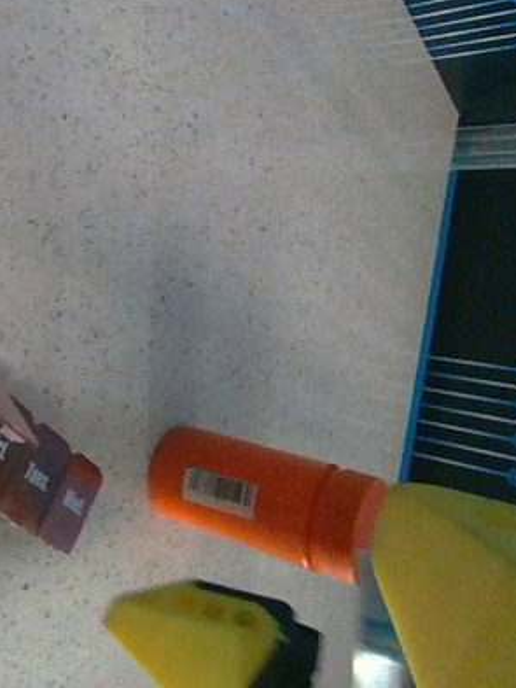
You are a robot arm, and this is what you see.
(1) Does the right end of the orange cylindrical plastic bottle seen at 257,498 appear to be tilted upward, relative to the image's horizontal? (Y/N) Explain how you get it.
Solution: Ends: right 375,541; left 151,460
Result: N
